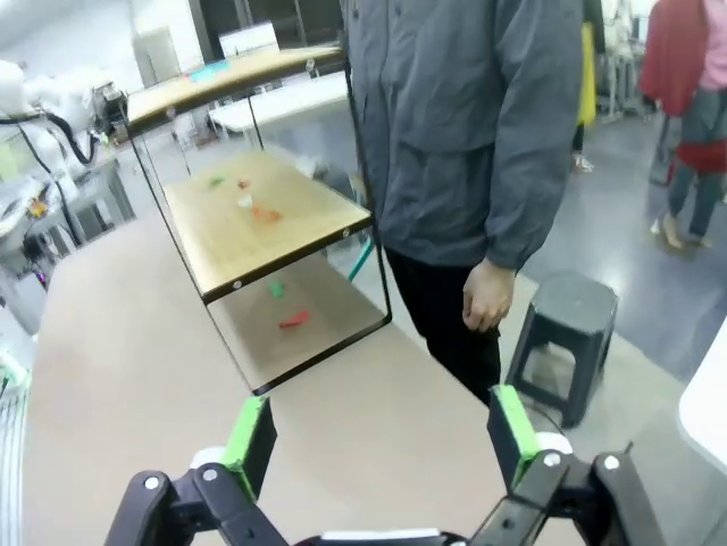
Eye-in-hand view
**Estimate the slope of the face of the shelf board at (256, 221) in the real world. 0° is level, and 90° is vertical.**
0°.

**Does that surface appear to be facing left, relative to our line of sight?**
Yep.

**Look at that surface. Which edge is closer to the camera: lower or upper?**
The lower edge.

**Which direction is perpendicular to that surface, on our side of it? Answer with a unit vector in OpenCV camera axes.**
x=-0.16, y=-0.79, z=-0.59

